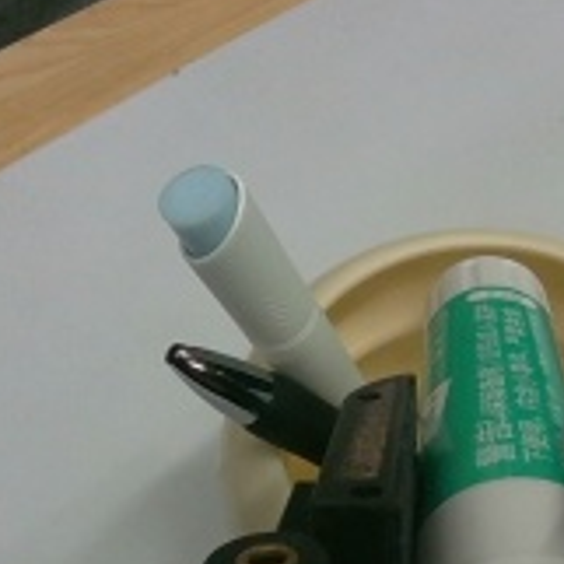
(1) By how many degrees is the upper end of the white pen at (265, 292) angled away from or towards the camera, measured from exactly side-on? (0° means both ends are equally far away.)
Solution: 44 deg towards the camera.
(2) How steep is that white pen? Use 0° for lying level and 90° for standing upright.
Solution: 73 deg.
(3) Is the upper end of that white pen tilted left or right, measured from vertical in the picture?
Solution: Left.
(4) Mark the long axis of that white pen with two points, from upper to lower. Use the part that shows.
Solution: (181, 174) and (342, 401)
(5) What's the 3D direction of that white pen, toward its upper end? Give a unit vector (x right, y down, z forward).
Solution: [-0.41, -0.62, -0.67]
